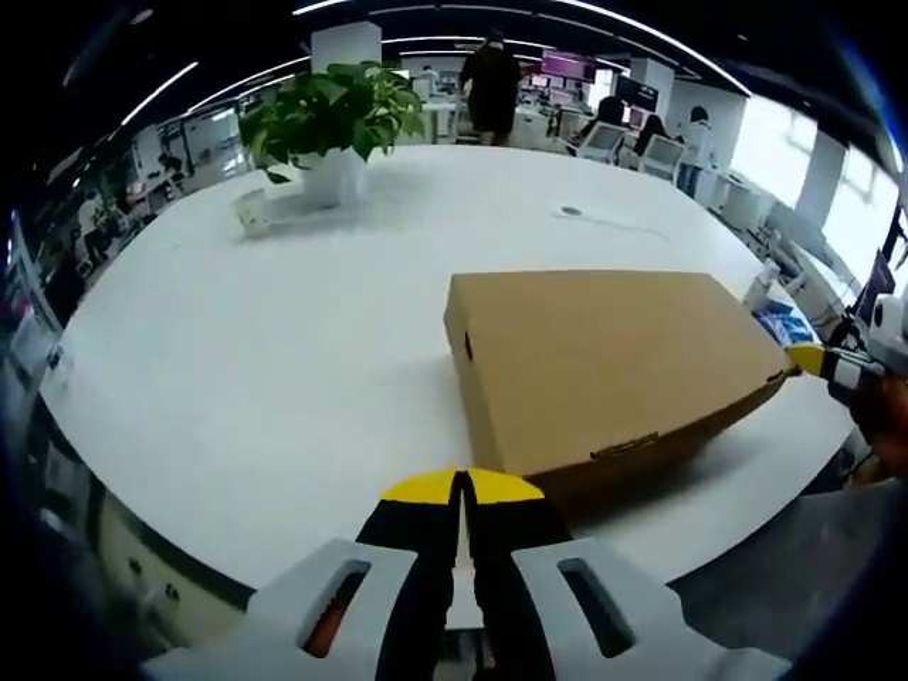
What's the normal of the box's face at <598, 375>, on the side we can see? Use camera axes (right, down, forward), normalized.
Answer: x=-0.01, y=-0.68, z=-0.73
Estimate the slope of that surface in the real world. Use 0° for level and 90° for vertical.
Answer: 2°.
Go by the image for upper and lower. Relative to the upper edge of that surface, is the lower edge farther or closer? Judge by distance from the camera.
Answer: Closer.
